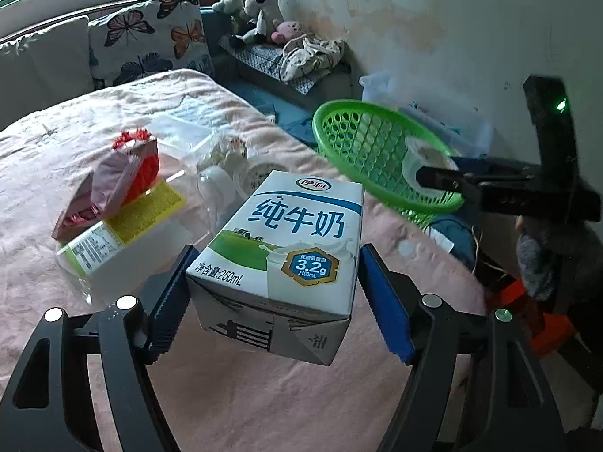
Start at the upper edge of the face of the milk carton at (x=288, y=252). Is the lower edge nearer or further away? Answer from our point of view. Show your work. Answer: Normal (right, down, forward): (0.07, -0.79, -0.61)
Result: nearer
